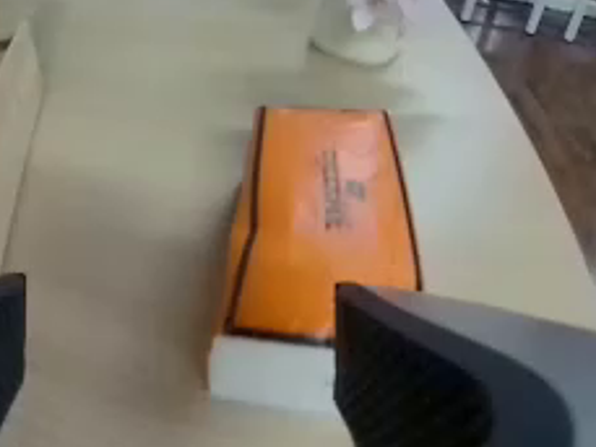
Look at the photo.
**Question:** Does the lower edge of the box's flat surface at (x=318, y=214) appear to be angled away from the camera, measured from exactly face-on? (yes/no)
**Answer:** no

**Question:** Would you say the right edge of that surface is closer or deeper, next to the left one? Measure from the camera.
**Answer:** deeper

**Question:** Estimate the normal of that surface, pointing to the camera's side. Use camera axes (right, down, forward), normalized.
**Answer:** x=0.11, y=-0.58, z=-0.81

